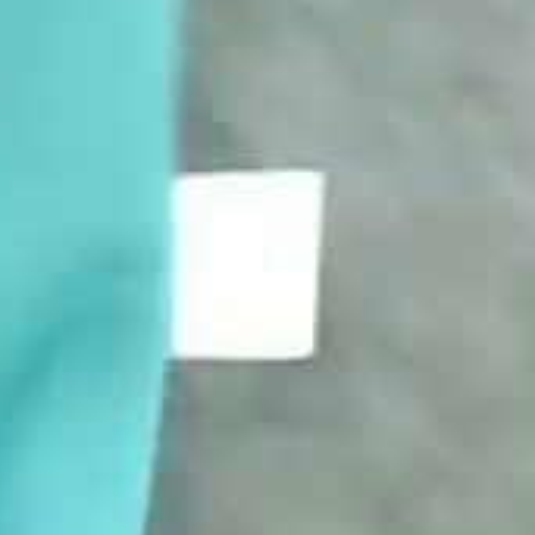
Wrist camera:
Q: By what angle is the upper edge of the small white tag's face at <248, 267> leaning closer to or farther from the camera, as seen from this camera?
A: closer to the camera by 5°
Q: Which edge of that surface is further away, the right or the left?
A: the right edge
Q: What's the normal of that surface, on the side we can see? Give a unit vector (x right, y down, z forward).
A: [0.32, 0.08, -0.94]
